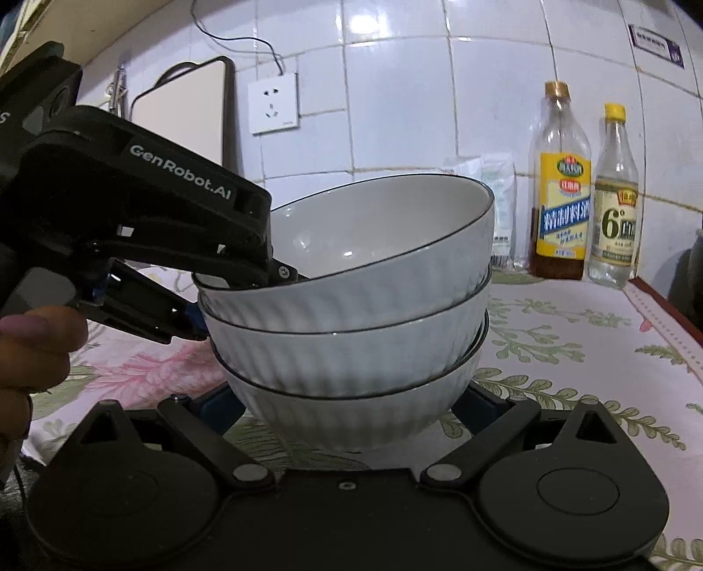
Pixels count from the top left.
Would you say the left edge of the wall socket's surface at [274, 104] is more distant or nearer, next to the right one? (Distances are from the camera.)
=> more distant
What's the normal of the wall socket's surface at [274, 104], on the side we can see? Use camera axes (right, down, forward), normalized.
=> [-0.27, 0.35, -0.90]
